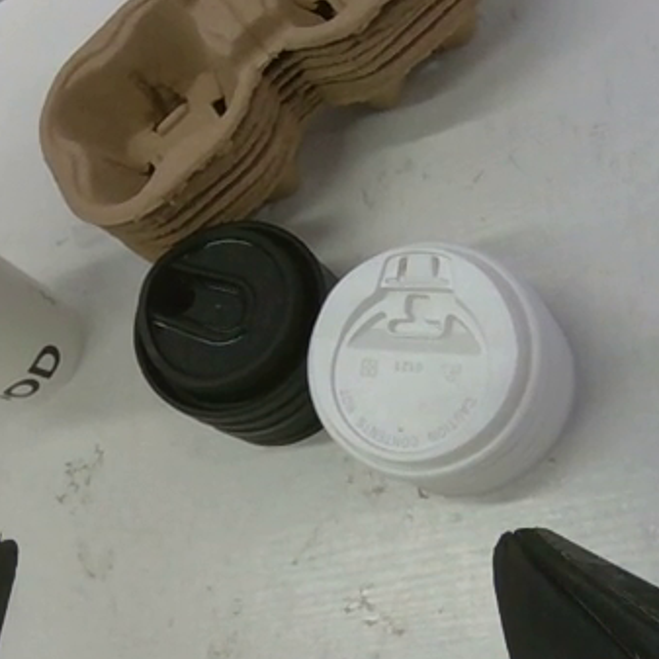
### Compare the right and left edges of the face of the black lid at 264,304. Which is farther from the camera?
left

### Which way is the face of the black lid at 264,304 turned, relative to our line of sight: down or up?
up

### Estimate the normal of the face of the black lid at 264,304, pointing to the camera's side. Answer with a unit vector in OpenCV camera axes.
x=-0.27, y=-0.36, z=-0.89

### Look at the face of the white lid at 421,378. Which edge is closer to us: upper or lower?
lower

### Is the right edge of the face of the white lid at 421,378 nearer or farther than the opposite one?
nearer

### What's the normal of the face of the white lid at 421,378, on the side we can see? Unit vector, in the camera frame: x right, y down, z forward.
x=-0.42, y=-0.20, z=-0.88

